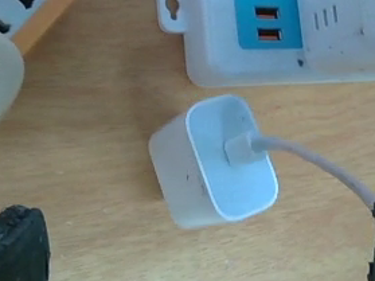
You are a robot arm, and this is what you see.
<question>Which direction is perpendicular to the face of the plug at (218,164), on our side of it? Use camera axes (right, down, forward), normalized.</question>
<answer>x=0.36, y=-0.09, z=-0.93</answer>
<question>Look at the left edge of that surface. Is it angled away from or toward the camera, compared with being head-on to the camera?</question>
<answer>Toward</answer>
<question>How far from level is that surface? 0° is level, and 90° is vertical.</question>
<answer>2°</answer>
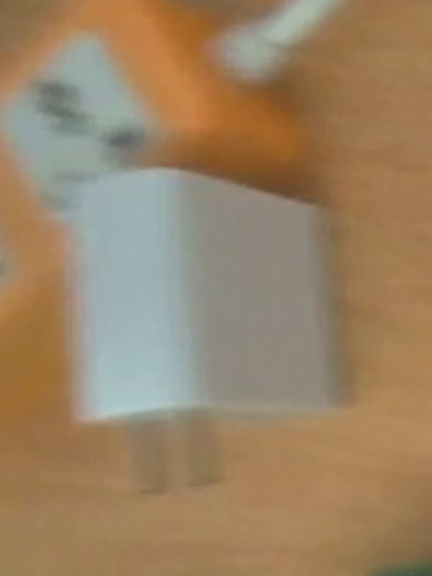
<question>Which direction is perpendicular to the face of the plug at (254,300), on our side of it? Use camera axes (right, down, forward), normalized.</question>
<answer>x=0.72, y=-0.18, z=-0.67</answer>
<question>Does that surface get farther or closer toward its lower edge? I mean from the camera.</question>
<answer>Closer</answer>
